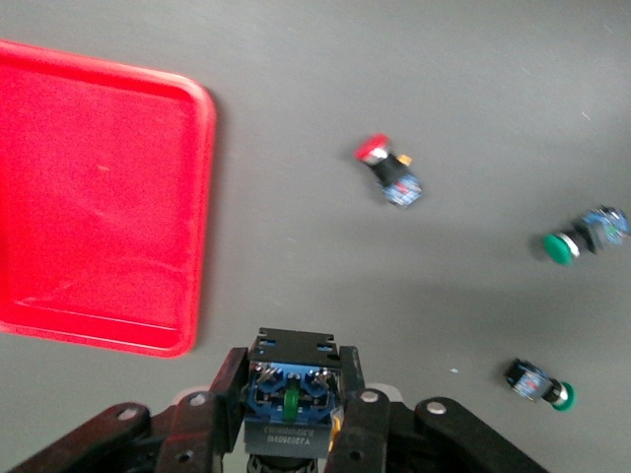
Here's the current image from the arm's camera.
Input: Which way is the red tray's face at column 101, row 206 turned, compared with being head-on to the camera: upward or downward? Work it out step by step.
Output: Normal (right, down, forward): x=-0.03, y=0.30, z=-0.95
Result: Down
